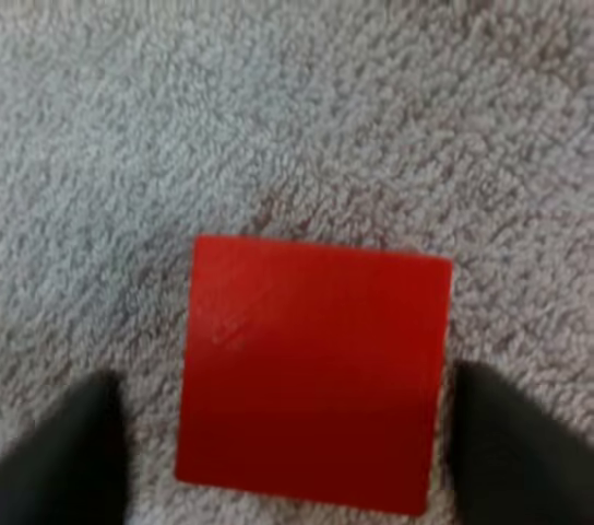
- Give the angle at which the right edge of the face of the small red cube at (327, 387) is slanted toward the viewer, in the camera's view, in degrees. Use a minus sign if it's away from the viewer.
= 2
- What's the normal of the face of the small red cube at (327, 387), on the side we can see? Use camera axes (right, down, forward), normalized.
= [-0.07, 0.00, -1.00]
